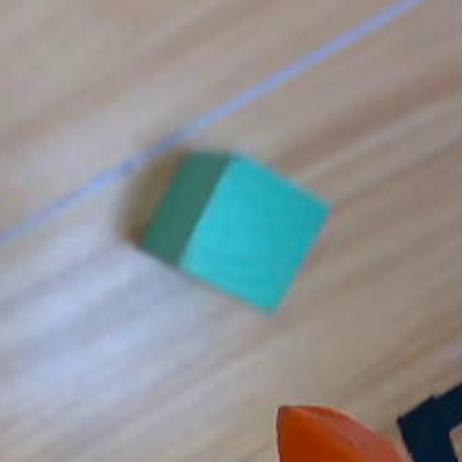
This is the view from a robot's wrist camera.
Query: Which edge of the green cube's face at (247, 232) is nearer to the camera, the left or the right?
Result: Left.
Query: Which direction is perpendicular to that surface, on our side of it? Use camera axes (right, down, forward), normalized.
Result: [0.39, 0.10, -0.91]
